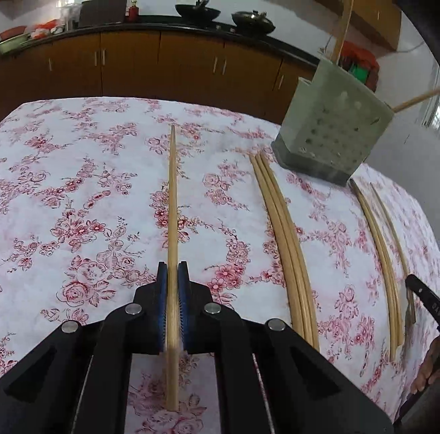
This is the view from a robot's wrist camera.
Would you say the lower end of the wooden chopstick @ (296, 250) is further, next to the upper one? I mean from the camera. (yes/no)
no
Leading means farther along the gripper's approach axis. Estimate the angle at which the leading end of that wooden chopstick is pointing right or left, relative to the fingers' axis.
4° right
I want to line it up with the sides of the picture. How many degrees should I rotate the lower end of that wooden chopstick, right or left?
turn it 15° left
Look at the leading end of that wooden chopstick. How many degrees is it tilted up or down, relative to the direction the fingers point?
36° up
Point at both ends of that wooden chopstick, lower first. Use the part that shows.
(313, 352) and (259, 153)
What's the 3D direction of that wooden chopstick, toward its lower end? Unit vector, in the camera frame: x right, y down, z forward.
(0.10, 0.78, -0.61)
